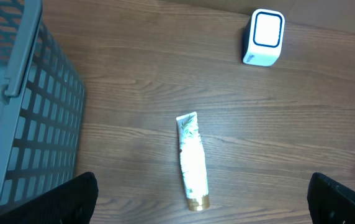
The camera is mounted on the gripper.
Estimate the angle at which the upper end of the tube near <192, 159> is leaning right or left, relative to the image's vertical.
left by 7°
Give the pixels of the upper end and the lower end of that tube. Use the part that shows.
<186, 113> and <199, 210>
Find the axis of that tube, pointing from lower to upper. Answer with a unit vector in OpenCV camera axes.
[-0.12, -0.98, 0.17]
